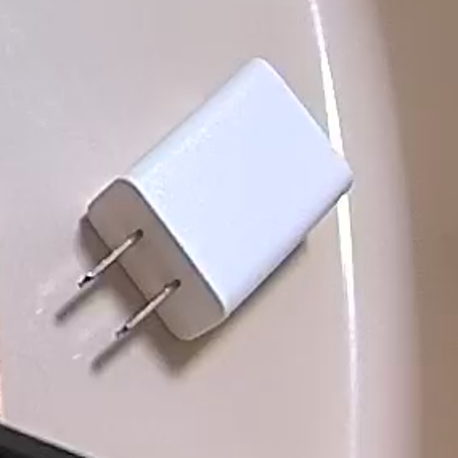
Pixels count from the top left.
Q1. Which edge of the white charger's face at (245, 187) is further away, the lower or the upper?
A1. Upper.

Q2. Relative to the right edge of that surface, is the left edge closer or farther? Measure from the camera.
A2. Closer.

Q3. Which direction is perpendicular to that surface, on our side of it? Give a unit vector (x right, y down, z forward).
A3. x=0.45, y=-0.30, z=-0.84

